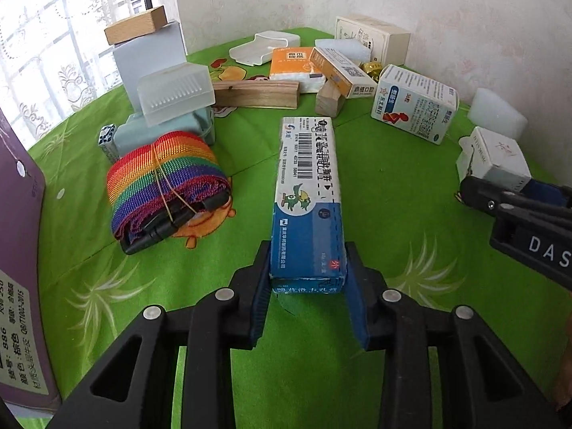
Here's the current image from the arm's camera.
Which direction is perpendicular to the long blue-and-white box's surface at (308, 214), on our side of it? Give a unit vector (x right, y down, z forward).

[-0.08, -0.52, -0.85]

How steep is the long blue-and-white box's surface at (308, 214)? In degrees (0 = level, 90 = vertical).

2 degrees

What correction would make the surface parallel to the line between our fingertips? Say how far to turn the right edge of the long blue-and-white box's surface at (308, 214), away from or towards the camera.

turn it 1 degree away from the camera

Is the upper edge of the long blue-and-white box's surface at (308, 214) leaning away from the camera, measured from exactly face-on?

yes

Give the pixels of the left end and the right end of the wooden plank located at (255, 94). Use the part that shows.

(212, 95) and (299, 95)

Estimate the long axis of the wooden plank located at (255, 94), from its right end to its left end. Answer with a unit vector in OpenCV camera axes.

[-0.99, -0.09, 0.12]

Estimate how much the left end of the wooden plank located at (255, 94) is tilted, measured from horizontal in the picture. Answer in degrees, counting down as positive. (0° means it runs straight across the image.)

0

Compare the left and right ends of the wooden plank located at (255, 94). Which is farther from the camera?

left

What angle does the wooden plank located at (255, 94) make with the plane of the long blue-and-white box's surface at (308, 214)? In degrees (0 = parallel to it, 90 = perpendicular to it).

1 degree

